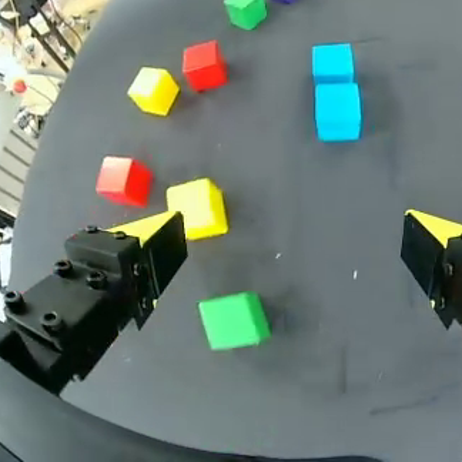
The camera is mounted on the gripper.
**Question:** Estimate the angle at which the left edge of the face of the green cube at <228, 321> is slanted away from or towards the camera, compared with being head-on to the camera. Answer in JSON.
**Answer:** {"direction": "away", "degrees": 20}

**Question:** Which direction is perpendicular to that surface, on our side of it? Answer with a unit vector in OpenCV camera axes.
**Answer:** x=-0.32, y=-0.19, z=-0.93

